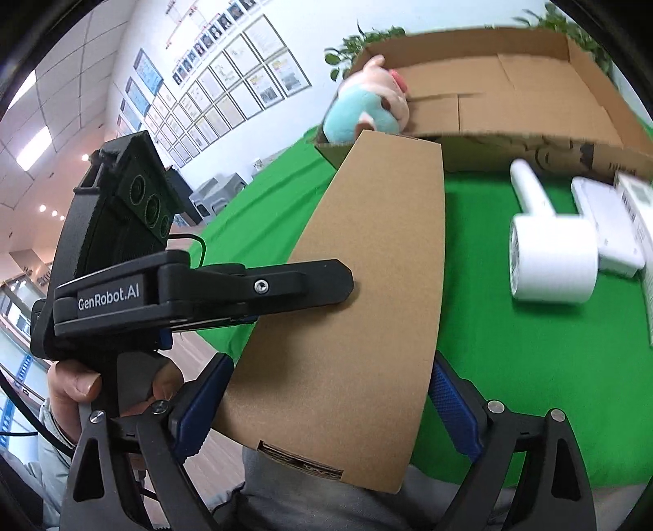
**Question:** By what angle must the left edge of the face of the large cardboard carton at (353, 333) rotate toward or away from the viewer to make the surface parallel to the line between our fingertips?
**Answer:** Turn it 4° toward the viewer.

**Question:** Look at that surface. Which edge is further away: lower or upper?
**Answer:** Upper.

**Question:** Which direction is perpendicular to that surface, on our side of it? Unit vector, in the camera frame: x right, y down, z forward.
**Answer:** x=-0.06, y=-0.57, z=-0.82

